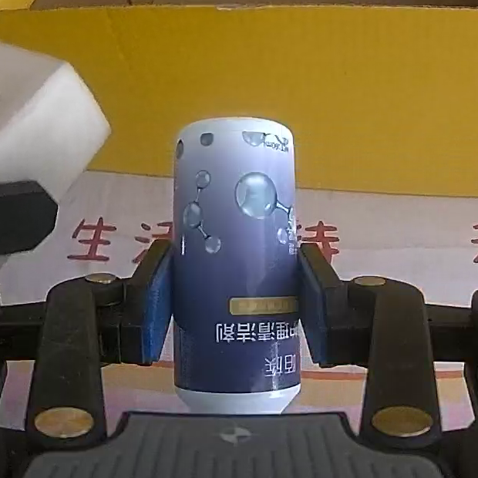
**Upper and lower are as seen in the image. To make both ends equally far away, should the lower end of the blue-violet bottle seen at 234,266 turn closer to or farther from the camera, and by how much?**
Turn it 3° farther from the camera.

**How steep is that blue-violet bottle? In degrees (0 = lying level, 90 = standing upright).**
22°.

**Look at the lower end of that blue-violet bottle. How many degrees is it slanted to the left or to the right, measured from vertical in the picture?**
3° right.

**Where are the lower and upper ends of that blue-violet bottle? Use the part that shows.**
242,415 and 226,117

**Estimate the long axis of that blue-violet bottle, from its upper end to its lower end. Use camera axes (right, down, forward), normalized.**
x=0.06, y=0.99, z=-0.09

